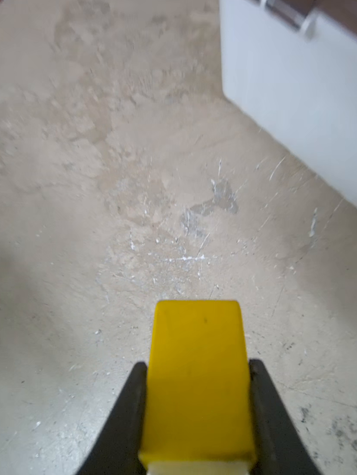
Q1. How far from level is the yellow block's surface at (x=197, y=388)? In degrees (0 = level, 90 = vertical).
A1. 32 deg

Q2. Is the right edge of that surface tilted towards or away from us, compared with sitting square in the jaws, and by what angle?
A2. 0 deg

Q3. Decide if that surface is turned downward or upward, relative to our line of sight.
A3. up

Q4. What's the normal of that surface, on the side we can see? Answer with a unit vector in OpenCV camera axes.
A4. x=-0.04, y=-0.69, z=-0.73

